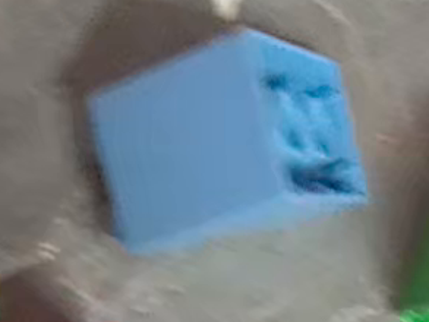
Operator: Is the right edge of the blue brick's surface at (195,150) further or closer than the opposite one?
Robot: Closer.
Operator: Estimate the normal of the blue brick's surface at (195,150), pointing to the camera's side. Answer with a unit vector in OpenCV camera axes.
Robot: x=-0.48, y=-0.02, z=-0.88
